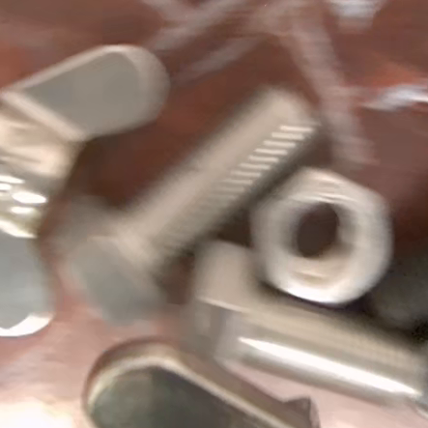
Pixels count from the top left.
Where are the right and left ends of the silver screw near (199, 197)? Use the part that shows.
(309, 105) and (81, 296)
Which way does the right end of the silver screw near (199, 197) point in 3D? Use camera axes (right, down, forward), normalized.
[0.79, -0.62, -0.04]
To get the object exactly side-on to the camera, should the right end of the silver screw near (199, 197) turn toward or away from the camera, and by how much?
Turn it away from the camera by 2°.
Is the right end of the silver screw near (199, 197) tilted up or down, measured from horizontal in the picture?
Up.
